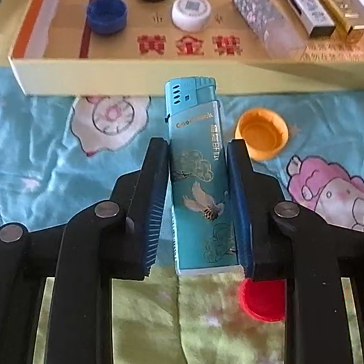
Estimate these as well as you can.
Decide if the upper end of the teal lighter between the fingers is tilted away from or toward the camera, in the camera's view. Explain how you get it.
Ends: upper (192, 77); lower (208, 272)
Axis, lower to upper (right, down, forward): (-0.06, -0.98, 0.19)
Result: Away.
